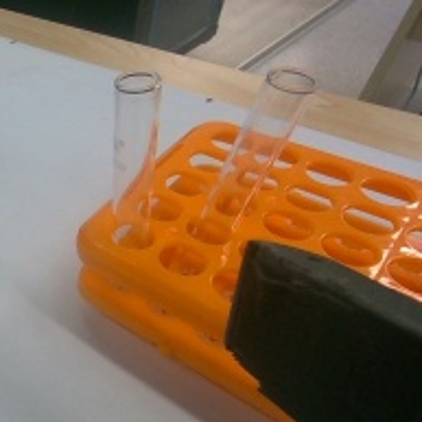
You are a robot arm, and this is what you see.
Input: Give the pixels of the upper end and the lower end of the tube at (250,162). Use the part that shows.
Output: (297,70) and (210,243)
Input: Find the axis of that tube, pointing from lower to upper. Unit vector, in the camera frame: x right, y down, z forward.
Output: x=0.22, y=-0.56, z=-0.80
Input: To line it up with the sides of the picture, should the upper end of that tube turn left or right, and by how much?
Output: Turn it 27° left.
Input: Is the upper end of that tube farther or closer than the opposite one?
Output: Closer.
